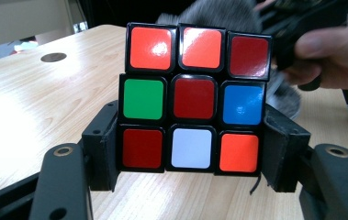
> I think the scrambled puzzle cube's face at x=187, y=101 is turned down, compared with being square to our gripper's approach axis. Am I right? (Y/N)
N
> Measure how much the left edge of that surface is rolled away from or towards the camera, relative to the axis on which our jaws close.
0°.
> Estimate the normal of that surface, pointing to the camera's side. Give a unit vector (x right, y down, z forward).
[0.04, 0.04, -1.00]
